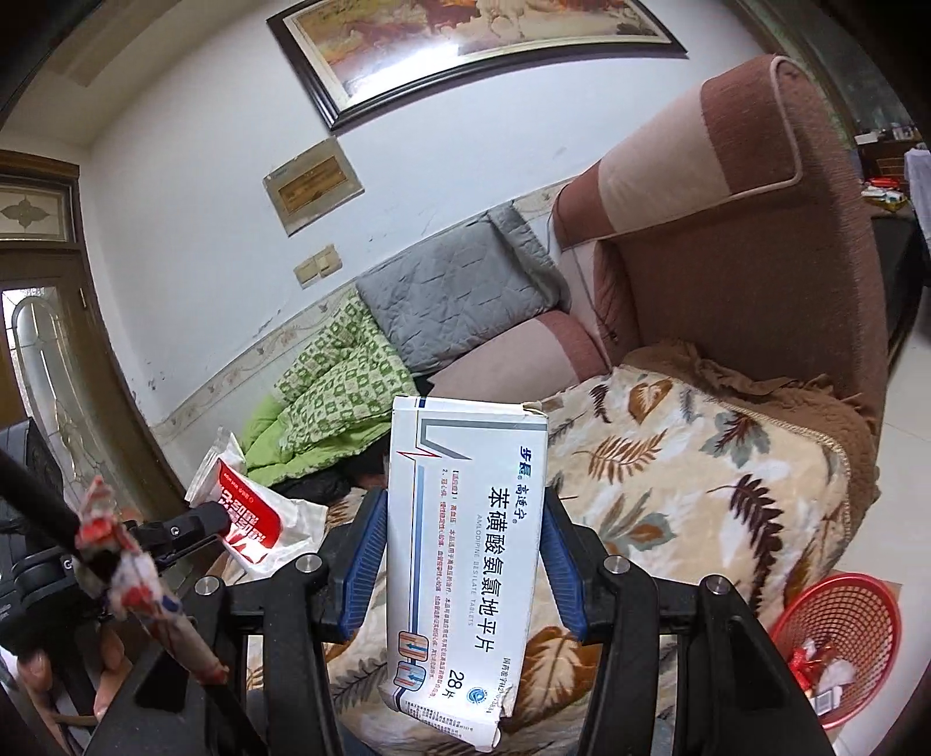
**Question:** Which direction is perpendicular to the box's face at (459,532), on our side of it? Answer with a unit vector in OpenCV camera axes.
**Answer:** (-0.20, -0.23, -0.95)

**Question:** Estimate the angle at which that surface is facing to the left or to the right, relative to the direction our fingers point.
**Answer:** 14° to the left.

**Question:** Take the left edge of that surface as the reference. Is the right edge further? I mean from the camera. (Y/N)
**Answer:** N

